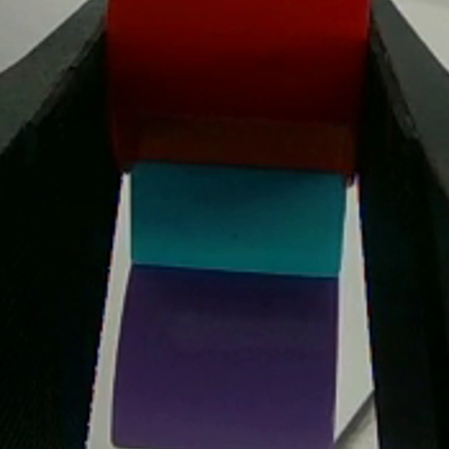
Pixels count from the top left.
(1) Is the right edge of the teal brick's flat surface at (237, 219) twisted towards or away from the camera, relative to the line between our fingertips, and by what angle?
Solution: 0 degrees.
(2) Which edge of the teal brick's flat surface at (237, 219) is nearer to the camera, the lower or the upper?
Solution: The upper edge.
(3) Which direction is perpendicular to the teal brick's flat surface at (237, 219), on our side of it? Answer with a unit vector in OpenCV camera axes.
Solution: (-0.06, 0.75, -0.66)
